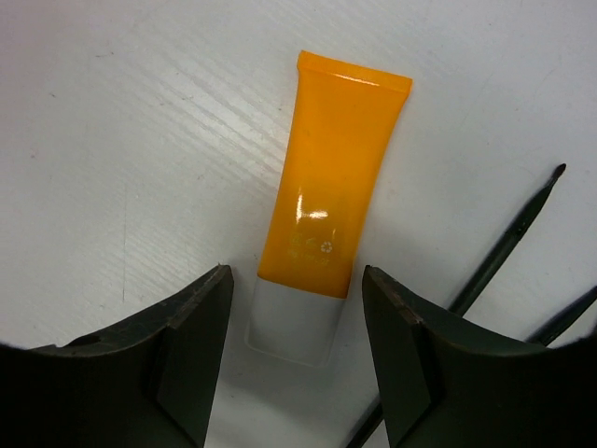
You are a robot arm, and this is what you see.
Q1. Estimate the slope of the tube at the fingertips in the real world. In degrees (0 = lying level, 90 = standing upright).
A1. 0 degrees

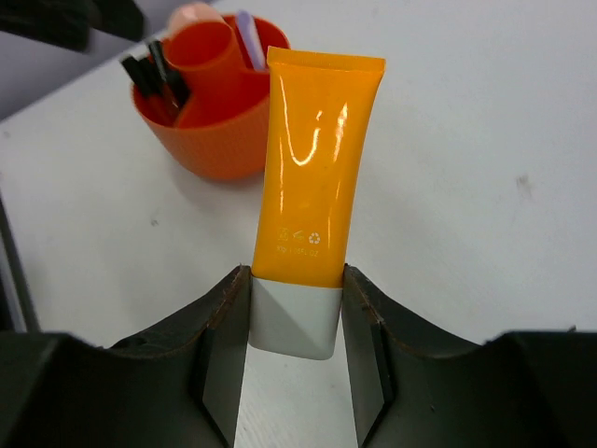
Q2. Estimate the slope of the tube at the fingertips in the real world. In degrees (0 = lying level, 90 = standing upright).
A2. 23 degrees

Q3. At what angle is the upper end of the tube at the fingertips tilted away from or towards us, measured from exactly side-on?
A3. 7 degrees away

